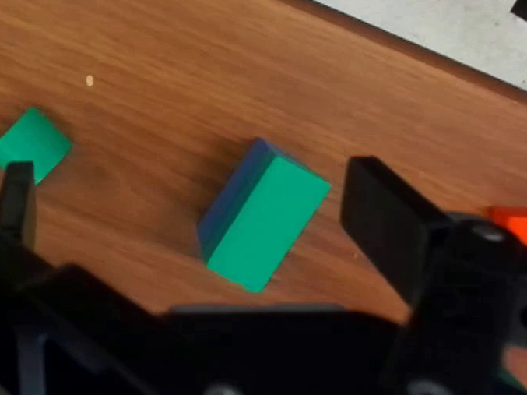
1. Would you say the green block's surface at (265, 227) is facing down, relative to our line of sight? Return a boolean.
True
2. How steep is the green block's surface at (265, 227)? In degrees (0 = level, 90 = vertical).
3°.
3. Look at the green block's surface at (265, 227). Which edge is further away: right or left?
Right.
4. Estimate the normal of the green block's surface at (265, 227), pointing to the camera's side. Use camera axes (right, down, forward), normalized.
(0.16, 0.27, -0.95)
